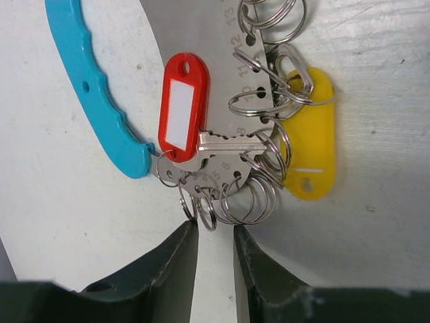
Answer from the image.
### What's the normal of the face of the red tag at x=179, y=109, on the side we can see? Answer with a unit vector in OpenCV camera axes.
x=-0.60, y=0.22, z=-0.77

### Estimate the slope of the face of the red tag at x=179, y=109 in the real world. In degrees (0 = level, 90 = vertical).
4 deg

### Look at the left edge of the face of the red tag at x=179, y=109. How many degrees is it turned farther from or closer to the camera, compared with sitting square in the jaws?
34 deg farther

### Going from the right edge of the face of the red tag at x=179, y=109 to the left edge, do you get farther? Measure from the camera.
yes

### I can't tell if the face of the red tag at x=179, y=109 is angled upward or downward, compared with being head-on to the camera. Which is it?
down

